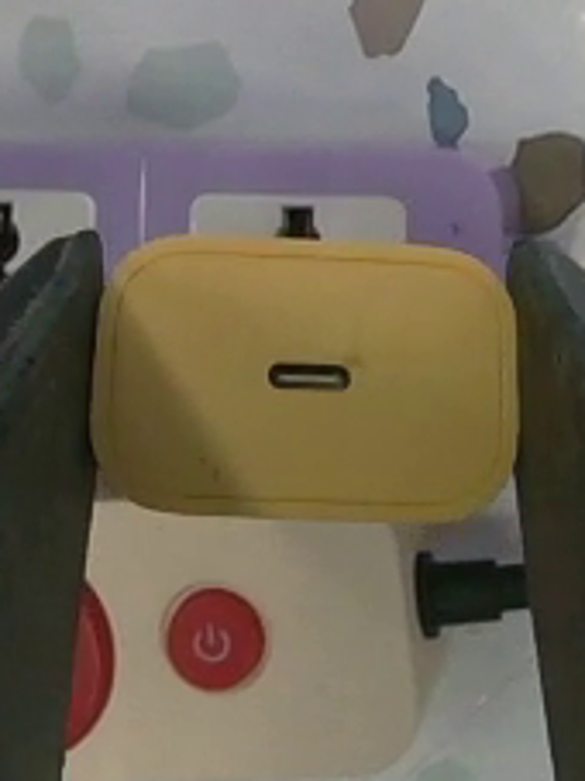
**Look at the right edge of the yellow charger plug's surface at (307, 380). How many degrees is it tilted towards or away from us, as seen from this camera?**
0°

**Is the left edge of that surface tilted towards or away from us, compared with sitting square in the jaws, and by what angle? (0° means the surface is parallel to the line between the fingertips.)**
0°

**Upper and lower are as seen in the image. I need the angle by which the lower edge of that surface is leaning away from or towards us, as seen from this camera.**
7° towards us

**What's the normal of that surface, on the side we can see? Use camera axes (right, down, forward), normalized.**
x=-0.02, y=-0.11, z=-0.99

